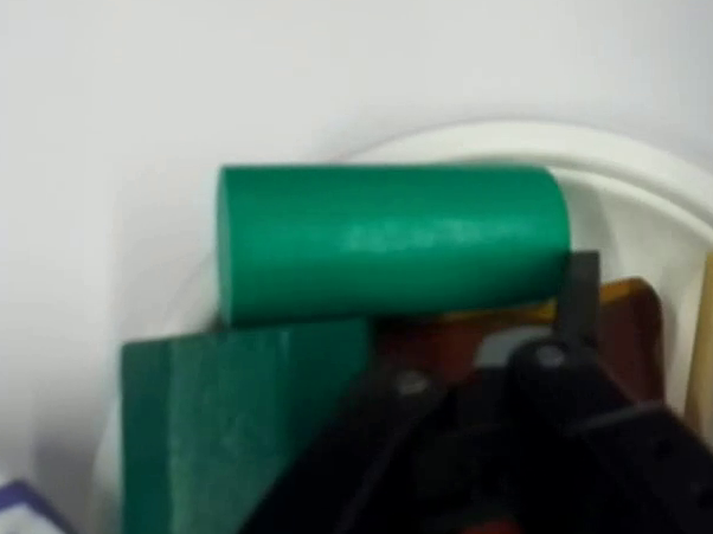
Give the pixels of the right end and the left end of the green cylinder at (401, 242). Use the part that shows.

(568, 230) and (217, 256)

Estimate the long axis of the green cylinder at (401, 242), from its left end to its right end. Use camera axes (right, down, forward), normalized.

x=1.00, y=-0.07, z=0.06

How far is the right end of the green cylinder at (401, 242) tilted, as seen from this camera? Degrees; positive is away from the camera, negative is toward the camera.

6

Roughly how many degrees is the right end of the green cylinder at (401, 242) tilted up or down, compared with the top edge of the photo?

Up by 4 degrees.

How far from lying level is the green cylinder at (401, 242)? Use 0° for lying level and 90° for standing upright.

7 degrees.

